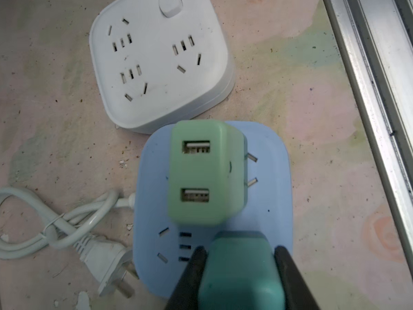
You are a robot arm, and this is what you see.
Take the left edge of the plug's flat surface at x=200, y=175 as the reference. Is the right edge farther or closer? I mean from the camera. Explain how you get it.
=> Normal (right, down, forward): [-0.30, 0.00, -0.95]
Result: closer
